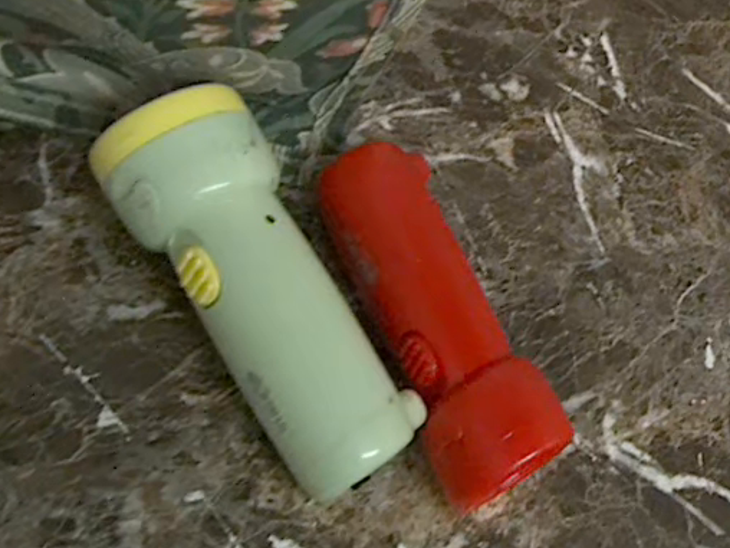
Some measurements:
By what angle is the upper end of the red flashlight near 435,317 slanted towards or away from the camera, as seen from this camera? 17 degrees away
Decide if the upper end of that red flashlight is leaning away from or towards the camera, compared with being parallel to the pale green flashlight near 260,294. Away
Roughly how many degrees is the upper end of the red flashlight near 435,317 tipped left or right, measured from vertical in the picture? 27 degrees left
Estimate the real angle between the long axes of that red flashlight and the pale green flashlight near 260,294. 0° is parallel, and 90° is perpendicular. 15 degrees
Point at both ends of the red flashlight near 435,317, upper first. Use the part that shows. 350,151 and 520,482
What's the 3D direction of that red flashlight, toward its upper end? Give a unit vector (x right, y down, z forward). (-0.43, -0.83, 0.34)
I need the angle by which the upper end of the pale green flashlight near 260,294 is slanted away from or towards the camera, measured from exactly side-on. 8 degrees away
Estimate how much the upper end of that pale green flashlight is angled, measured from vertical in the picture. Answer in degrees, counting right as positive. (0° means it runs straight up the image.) -30
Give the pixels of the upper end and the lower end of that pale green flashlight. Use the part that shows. 149,102 and 367,476
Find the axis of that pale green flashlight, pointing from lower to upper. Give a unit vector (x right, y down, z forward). (-0.51, -0.85, 0.10)
